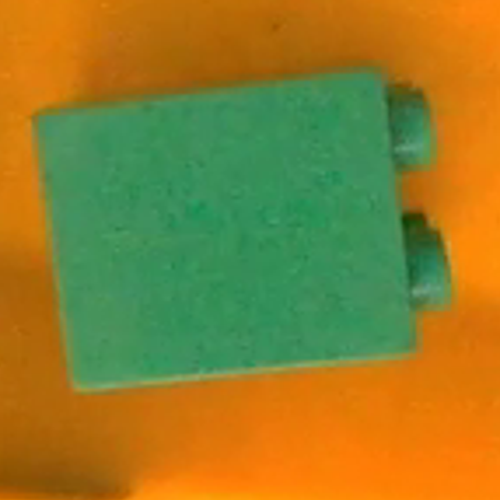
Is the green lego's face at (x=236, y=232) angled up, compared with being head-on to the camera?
No.

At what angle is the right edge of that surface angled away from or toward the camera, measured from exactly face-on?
2 degrees toward.

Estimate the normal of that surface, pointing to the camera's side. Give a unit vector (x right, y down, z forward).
x=-0.03, y=0.19, z=-0.98

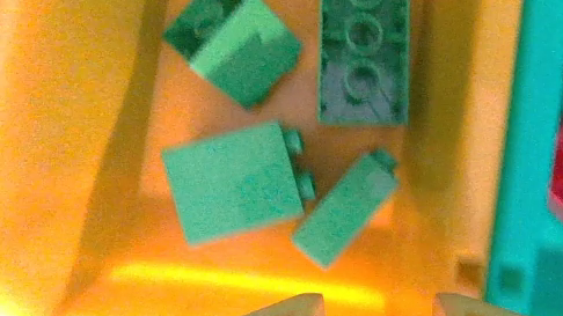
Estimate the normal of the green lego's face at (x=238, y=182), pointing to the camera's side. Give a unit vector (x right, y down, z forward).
x=-0.10, y=0.04, z=-0.99

